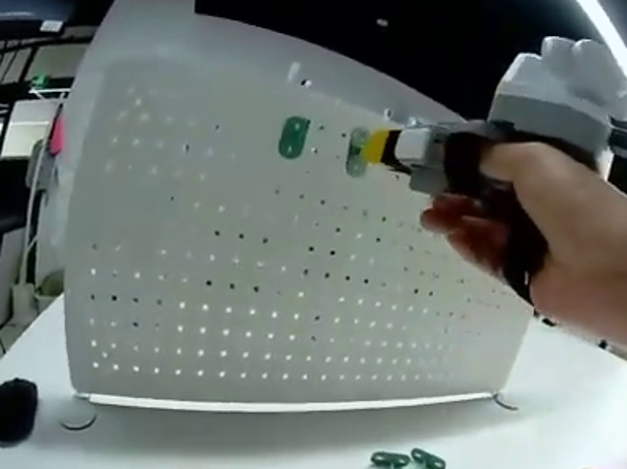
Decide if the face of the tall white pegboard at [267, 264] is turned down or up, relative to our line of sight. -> down
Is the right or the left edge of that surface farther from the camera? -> right
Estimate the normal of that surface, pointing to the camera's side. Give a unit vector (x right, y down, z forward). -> x=0.30, y=0.13, z=-0.94
